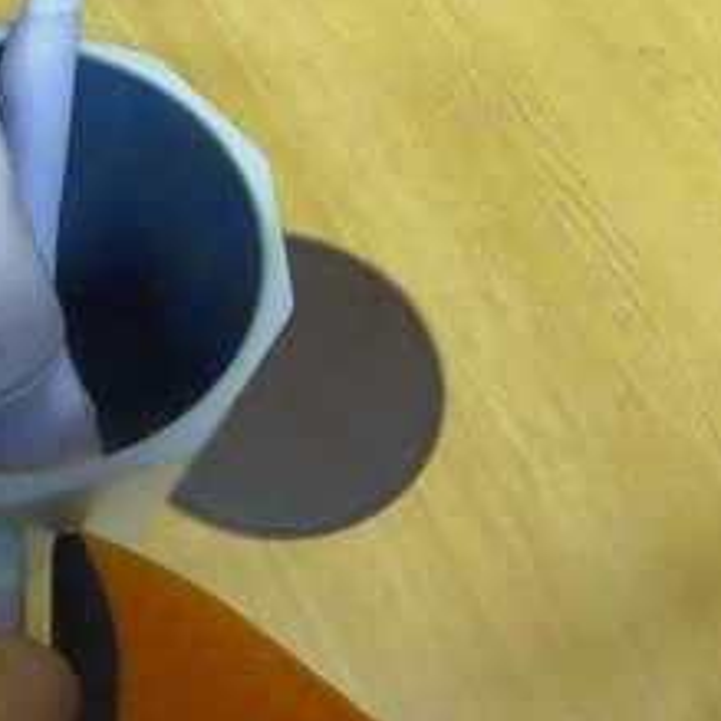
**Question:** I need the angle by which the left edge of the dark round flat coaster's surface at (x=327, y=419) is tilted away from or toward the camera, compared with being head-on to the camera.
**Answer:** toward the camera by 20 deg

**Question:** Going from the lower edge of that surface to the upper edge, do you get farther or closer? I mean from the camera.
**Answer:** farther

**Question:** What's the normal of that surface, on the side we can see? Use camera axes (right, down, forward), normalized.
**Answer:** (0.36, -0.30, -0.89)

